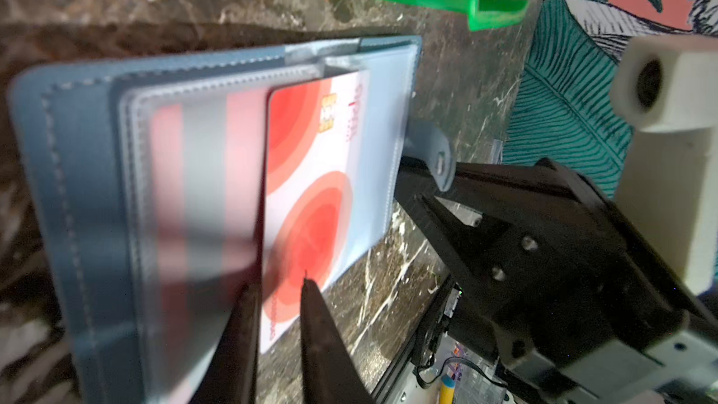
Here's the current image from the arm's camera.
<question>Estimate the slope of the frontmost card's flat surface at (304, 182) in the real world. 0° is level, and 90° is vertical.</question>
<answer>1 degree</answer>
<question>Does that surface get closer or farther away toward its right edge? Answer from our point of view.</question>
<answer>farther away</answer>
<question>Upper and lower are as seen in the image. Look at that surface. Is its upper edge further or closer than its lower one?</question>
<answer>closer</answer>
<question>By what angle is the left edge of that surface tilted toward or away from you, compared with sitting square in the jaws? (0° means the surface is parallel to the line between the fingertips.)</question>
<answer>toward by 44 degrees</answer>
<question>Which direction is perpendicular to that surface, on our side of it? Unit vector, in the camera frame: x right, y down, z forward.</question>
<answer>x=0.84, y=0.36, z=-0.41</answer>
